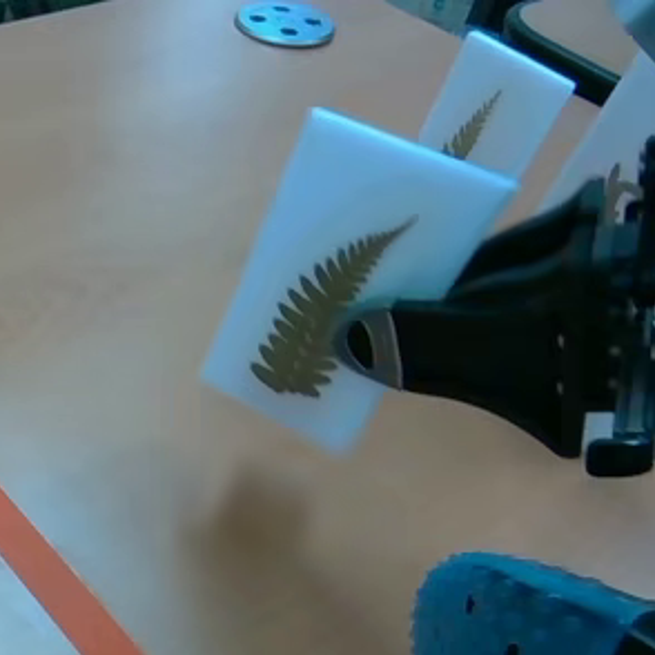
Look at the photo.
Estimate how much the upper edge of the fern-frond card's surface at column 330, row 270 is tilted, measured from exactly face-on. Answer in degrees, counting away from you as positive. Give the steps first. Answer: Normal (right, down, forward): x=-0.21, y=0.44, z=-0.87
Result: -23
